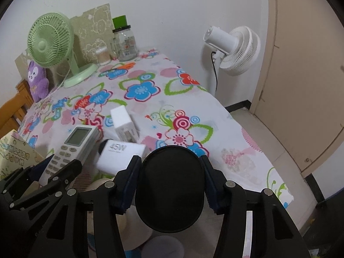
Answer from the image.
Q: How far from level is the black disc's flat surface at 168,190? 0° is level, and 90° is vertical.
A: 9 degrees
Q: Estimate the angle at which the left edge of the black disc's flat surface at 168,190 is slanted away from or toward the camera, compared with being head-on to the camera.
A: Away by 7 degrees
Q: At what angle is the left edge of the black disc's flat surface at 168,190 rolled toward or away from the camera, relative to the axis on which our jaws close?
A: Away by 7 degrees
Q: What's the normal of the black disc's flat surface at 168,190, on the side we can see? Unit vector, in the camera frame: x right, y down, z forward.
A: (-0.10, -0.52, -0.85)
